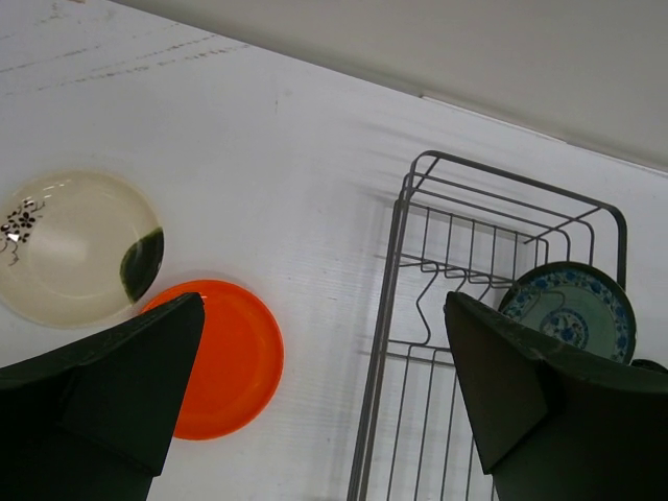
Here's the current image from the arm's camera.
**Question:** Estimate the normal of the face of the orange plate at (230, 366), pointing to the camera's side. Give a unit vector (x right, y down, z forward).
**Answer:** x=0.21, y=-0.17, z=-0.96

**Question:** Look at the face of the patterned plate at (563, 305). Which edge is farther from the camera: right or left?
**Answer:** the left edge

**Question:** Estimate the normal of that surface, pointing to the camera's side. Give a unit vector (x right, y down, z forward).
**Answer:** x=-0.79, y=-0.14, z=-0.60

